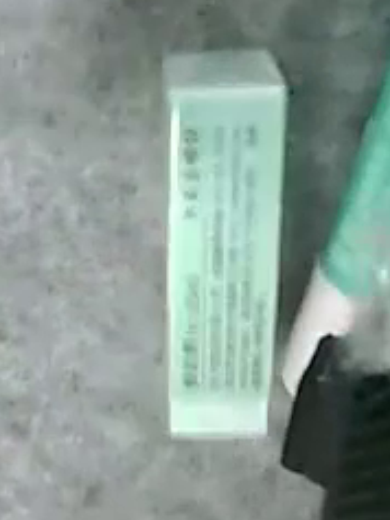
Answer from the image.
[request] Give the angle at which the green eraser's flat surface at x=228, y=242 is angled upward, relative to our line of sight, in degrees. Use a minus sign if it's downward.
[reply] -28
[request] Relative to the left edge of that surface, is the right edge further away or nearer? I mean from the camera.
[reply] Further away
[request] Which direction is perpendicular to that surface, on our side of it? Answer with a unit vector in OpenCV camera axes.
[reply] (0.11, 0.47, -0.87)
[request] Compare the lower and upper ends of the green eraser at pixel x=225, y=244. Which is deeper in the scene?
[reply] Lower
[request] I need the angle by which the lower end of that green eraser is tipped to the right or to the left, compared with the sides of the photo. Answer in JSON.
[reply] {"direction": "left", "degrees": 3}
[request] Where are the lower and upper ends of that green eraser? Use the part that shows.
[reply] x=216, y=441 and x=234, y=51
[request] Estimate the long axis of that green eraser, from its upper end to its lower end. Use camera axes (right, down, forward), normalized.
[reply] (-0.03, 0.88, 0.47)
